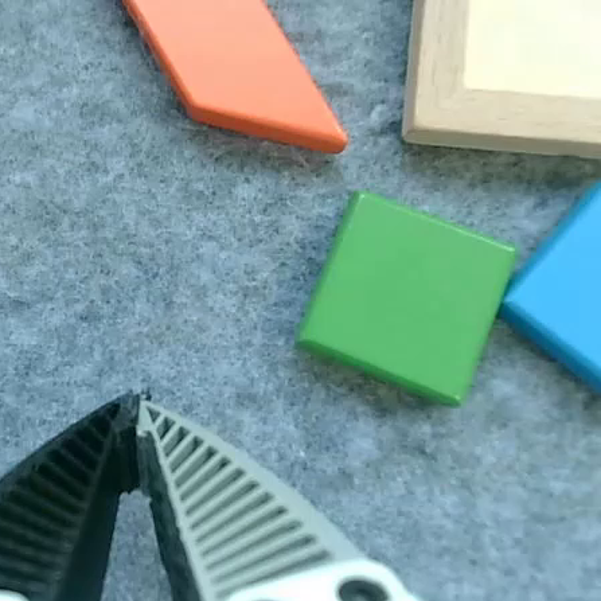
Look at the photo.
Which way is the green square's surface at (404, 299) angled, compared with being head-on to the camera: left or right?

Right.

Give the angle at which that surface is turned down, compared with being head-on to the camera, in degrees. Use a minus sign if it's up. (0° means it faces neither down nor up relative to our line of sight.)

-8

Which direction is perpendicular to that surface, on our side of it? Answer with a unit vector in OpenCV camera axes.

[0.15, -0.14, -0.98]

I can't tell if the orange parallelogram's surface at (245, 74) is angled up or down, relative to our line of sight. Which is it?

Up.

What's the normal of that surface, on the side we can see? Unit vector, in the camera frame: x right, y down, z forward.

[0.15, -0.12, -0.98]

